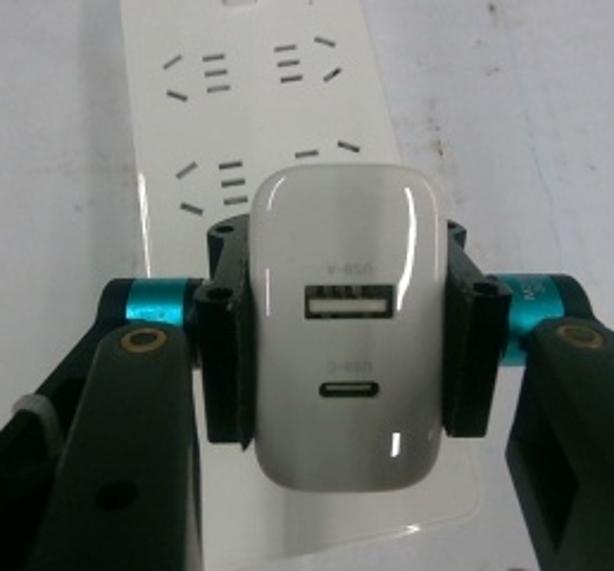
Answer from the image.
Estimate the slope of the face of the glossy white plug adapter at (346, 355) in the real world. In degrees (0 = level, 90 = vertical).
20°.
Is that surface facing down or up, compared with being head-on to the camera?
Down.
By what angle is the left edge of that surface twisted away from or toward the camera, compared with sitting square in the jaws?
Away by 2°.
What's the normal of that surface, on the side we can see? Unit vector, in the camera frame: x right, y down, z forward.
(0.00, 0.08, -1.00)
